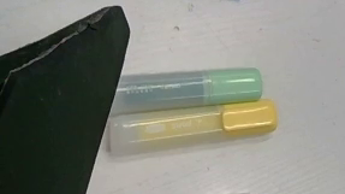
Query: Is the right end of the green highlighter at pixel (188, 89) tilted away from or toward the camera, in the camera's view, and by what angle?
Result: 9° away.
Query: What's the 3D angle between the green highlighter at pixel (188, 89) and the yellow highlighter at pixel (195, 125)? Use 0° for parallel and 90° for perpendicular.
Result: 2°.
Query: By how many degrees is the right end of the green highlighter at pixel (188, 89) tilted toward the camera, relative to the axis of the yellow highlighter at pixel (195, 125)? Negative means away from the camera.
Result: 2
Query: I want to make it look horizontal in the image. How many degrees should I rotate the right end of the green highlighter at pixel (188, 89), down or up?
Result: Turn it 4° down.
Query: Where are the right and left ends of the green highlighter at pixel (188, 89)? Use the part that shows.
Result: (262, 84) and (110, 95)
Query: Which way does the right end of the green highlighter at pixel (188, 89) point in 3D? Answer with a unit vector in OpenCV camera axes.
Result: [0.99, -0.05, 0.12]
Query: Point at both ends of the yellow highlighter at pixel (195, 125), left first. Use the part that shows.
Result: (109, 136) and (276, 115)
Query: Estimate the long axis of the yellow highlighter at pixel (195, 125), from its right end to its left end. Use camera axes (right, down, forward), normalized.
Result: [-0.99, 0.08, -0.15]
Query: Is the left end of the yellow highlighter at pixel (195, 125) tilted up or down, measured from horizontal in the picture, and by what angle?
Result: 7° down.
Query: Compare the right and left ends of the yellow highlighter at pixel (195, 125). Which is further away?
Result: Right.
